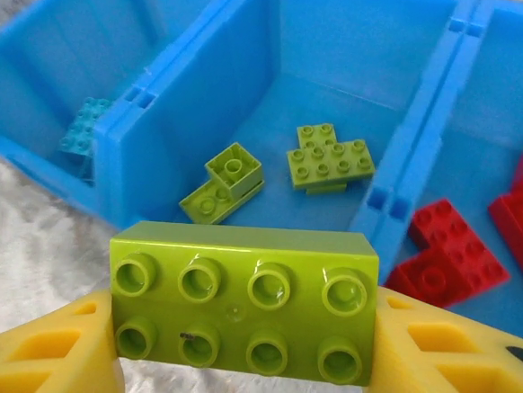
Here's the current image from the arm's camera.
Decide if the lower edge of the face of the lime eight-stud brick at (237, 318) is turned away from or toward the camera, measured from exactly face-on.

away

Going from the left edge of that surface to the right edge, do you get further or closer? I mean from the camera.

closer

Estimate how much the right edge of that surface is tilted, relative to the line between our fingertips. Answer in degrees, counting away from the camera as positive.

-9

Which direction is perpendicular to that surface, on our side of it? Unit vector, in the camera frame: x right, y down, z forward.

(-0.09, 0.12, -0.99)

